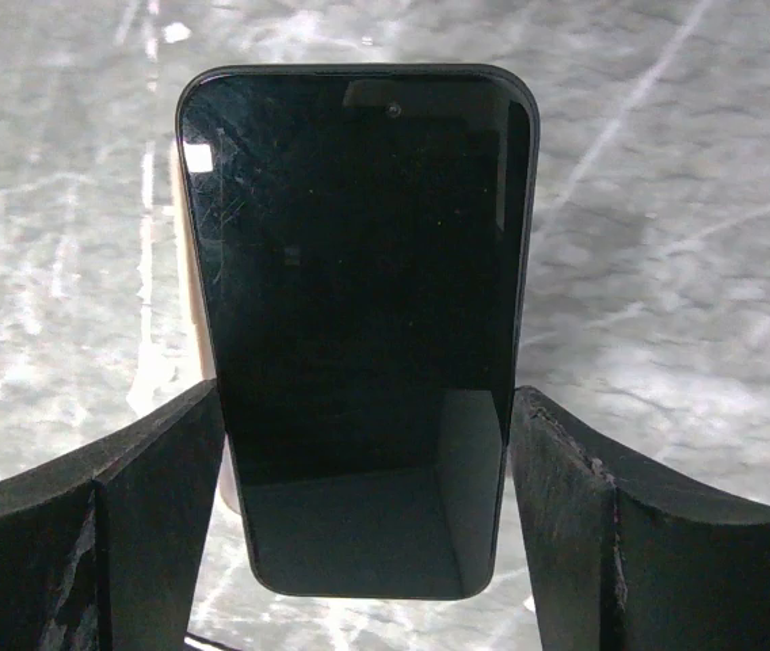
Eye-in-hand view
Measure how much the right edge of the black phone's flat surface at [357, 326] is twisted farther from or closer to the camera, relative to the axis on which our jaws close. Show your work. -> Normal (right, down, forward): (-0.09, 0.40, -0.91)
Line between the fingertips: (1.00, 0.00, -0.02)
Result: Closer by 4°
